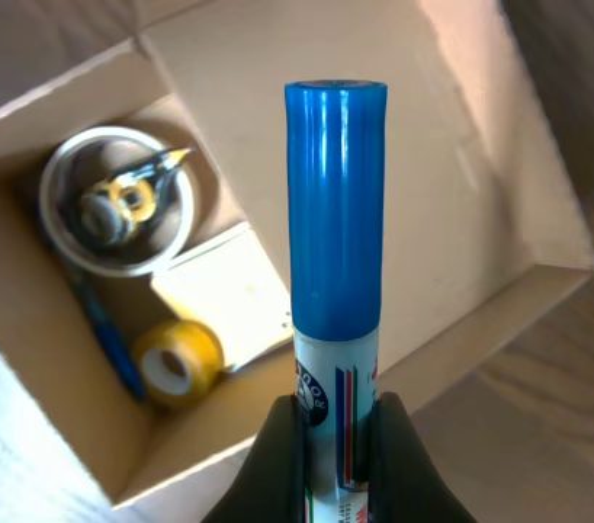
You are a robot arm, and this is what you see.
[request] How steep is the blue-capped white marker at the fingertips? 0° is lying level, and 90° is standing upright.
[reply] 6°
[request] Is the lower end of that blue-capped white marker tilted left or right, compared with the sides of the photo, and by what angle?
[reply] 1° left
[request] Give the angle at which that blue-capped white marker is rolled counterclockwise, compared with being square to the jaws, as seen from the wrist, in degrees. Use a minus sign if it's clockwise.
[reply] -1
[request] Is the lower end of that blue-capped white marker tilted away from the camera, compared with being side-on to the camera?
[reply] yes
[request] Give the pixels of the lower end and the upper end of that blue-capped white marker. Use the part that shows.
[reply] (332, 522) and (344, 80)
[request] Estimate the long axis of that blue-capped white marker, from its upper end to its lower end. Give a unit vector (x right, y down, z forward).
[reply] x=0.00, y=0.95, z=0.31
